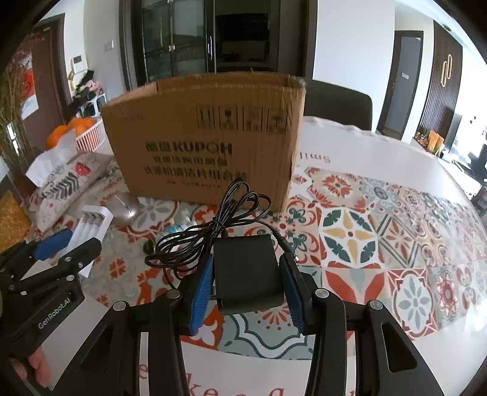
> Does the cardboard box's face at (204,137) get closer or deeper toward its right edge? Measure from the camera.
closer
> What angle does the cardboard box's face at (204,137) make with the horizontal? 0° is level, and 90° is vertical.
90 degrees
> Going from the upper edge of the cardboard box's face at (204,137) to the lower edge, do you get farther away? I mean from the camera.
yes
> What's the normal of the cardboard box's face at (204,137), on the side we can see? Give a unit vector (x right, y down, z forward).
(-0.16, 0.69, -0.71)
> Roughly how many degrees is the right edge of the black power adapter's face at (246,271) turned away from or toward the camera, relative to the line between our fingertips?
away from the camera by 1 degree
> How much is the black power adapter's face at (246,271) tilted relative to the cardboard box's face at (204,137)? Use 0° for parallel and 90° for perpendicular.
86 degrees
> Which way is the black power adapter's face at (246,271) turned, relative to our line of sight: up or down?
up
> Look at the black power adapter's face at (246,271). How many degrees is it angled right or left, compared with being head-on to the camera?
right by 2 degrees
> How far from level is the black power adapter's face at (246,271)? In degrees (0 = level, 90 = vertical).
4 degrees
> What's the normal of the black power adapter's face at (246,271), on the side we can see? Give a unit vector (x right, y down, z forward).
(0.02, -0.76, -0.65)
